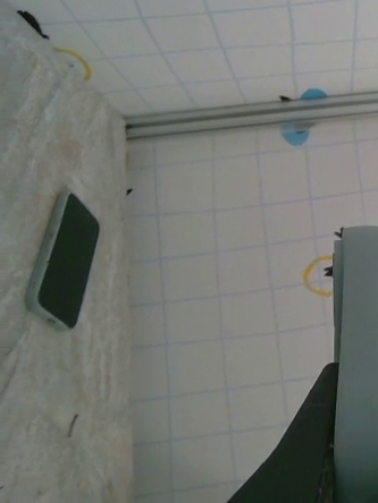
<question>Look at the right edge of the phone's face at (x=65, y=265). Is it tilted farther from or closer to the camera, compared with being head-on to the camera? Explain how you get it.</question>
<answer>Normal (right, down, forward): (0.94, -0.12, -0.32)
Result: farther</answer>
